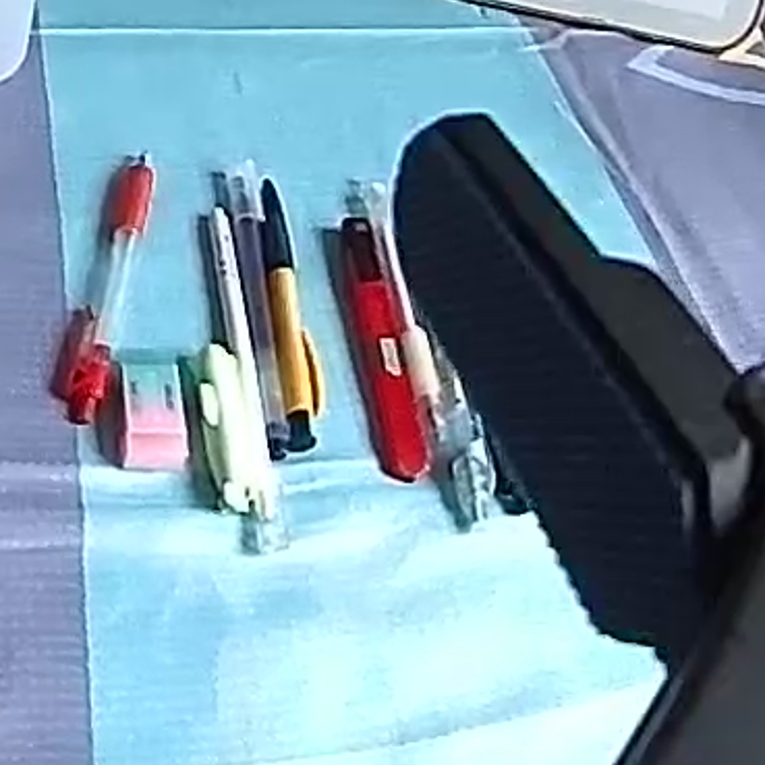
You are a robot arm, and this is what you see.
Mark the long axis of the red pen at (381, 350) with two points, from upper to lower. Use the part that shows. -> (349, 218) and (409, 482)
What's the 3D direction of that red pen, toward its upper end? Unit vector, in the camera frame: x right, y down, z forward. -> x=-0.21, y=-0.81, z=0.55
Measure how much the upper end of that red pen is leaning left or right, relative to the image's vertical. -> left by 13°
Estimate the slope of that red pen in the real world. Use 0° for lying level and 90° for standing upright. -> 2°
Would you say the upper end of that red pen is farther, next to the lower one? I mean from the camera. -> yes
